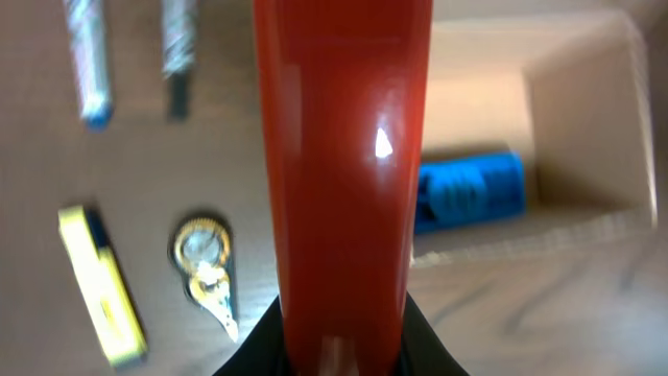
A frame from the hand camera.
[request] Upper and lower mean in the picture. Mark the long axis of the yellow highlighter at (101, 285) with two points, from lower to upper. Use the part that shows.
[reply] (131, 364) and (72, 206)
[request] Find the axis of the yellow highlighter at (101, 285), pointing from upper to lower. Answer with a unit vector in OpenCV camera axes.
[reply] x=0.29, y=0.95, z=0.07
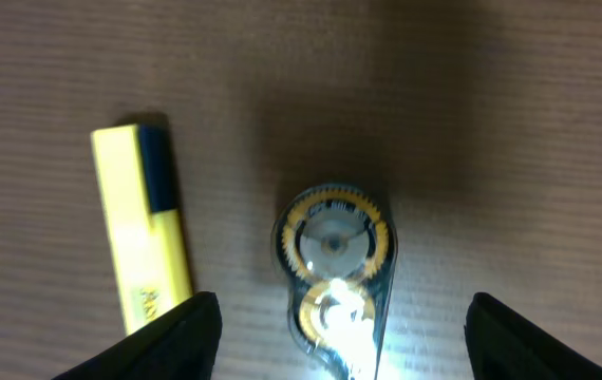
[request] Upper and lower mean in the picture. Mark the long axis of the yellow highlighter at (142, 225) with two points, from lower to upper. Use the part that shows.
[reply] (155, 326) and (130, 125)
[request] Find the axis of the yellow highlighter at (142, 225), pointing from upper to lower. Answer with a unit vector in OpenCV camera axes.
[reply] x=0.08, y=0.99, z=0.08
